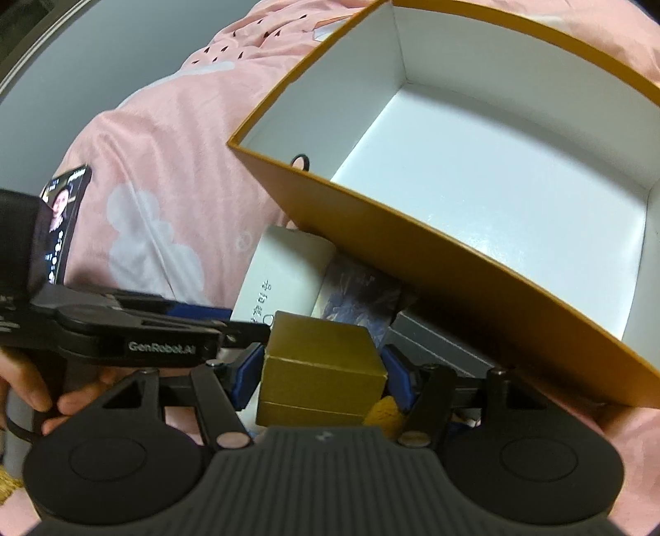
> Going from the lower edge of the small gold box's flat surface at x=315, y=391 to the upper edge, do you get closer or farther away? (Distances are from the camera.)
Closer.
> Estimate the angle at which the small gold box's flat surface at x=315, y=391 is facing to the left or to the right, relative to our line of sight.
To the left by 4°.
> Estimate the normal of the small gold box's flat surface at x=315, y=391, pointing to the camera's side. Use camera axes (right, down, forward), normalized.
[-0.01, 0.23, -0.97]
